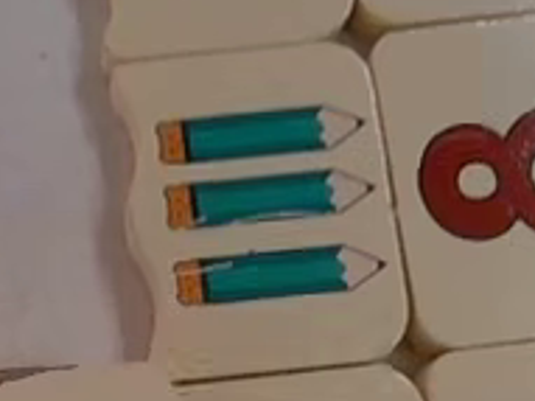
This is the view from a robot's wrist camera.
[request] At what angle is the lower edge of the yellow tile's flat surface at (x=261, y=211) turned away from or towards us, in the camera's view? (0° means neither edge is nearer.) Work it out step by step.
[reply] Normal (right, down, forward): x=0.21, y=-0.34, z=-0.92
Result: 20° towards.
